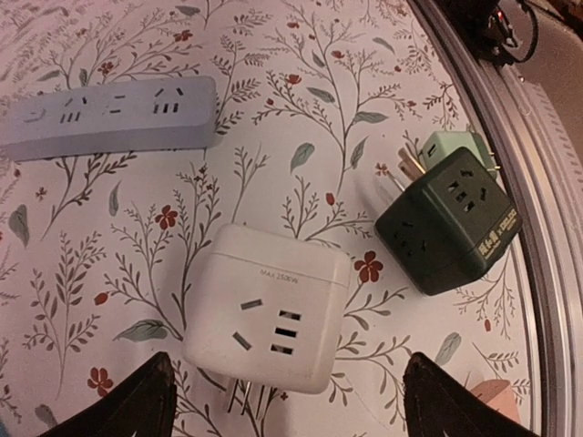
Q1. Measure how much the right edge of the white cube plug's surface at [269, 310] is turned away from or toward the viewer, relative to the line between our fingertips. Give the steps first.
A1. Normal (right, down, forward): (0.12, -0.36, -0.92)
Line between the fingertips: (1.00, 0.00, 0.01)
Result: away by 7 deg

